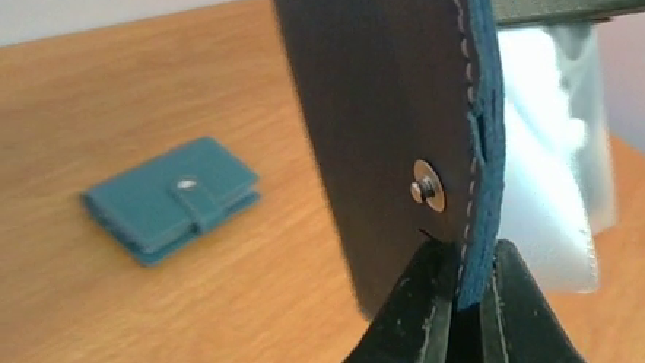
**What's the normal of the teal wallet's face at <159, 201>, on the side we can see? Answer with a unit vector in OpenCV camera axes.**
(0.17, -0.68, -0.71)

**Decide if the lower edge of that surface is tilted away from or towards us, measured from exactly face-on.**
Towards.

